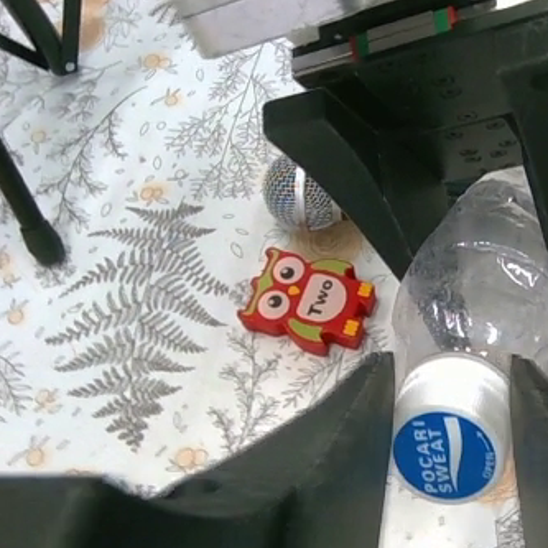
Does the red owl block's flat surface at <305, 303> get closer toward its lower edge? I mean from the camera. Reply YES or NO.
YES
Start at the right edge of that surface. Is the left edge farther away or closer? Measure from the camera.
Farther away
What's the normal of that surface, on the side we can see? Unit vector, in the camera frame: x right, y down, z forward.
[-0.21, -0.45, -0.87]
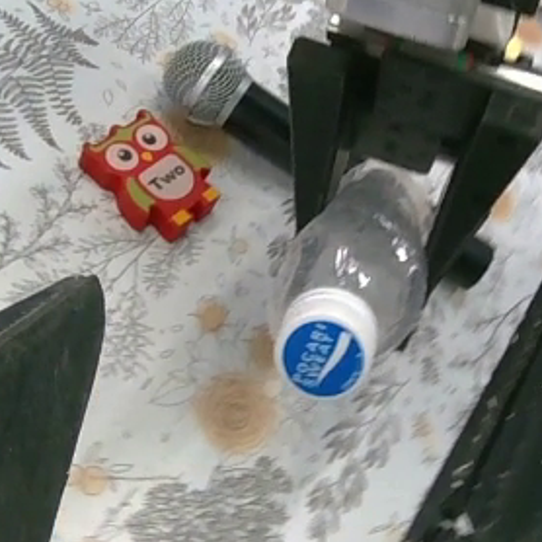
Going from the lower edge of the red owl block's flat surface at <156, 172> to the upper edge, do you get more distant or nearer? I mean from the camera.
More distant
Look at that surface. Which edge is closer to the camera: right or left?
Left
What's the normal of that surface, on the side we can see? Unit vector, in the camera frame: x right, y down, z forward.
[0.35, -0.43, -0.83]
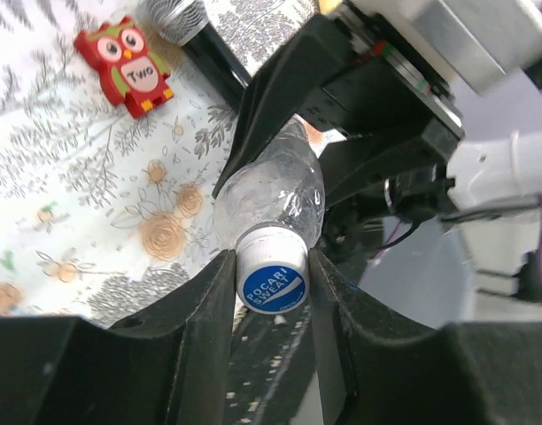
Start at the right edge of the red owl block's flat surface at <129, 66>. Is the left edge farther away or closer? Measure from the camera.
Closer
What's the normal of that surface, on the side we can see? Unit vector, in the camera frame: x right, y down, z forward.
[0.68, -0.11, -0.72]
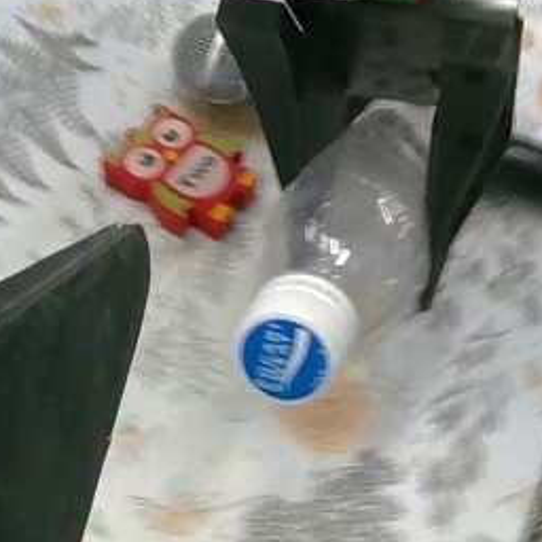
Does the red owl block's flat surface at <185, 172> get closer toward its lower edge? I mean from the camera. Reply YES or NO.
YES
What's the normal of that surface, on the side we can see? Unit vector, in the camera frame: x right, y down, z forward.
[0.12, -0.43, -0.90]
